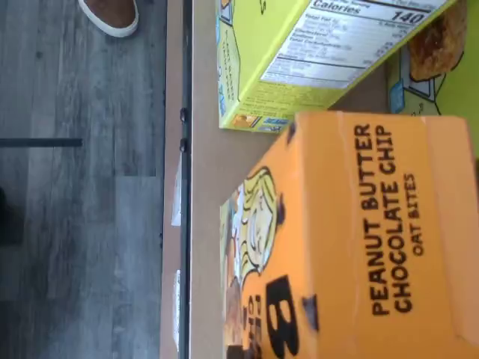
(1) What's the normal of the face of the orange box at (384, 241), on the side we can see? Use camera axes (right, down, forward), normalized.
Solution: [0.10, -0.24, -0.97]
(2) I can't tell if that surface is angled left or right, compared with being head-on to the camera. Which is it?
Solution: right
